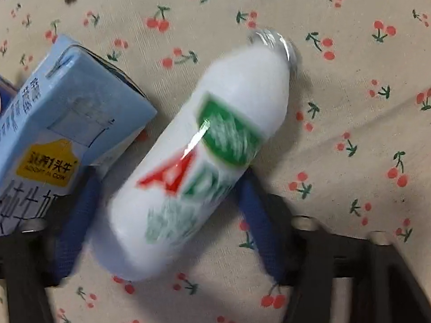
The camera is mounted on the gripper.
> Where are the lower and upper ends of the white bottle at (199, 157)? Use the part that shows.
(107, 271) and (282, 36)
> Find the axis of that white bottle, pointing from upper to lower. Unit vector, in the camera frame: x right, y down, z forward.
x=-0.59, y=0.81, z=0.01
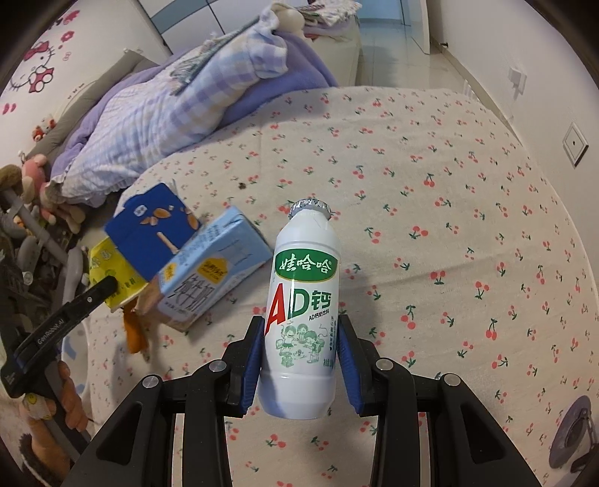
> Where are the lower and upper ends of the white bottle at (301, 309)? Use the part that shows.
(291, 418) and (311, 198)
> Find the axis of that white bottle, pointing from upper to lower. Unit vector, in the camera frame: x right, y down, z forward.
x=-0.09, y=0.89, z=-0.44
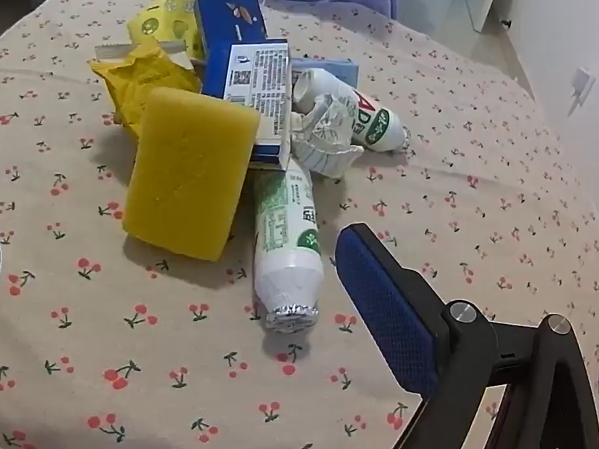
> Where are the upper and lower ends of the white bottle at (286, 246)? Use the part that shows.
(280, 159) and (288, 332)
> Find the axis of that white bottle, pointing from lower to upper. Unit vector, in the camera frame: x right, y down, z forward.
x=-0.08, y=-0.83, z=0.56
